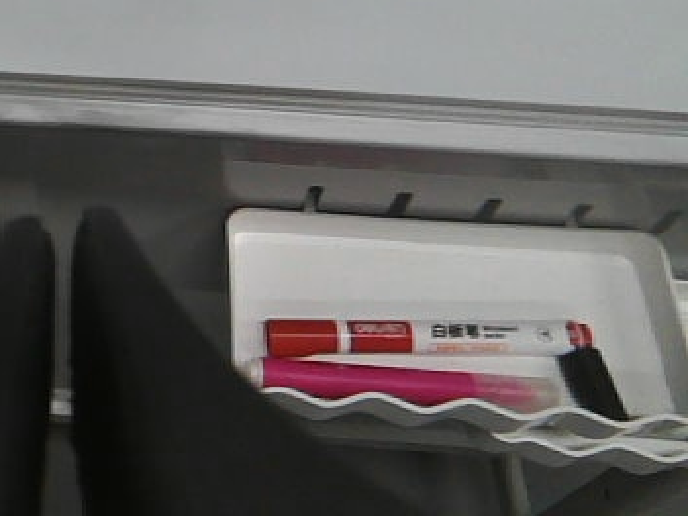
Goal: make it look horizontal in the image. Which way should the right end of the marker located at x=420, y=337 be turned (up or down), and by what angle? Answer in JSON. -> {"turn": "none", "degrees": 0}
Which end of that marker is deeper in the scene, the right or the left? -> The right end
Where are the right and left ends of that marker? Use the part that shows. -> x=592, y=337 and x=264, y=337
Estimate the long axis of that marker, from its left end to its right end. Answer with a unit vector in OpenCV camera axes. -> x=0.96, y=-0.04, z=0.26
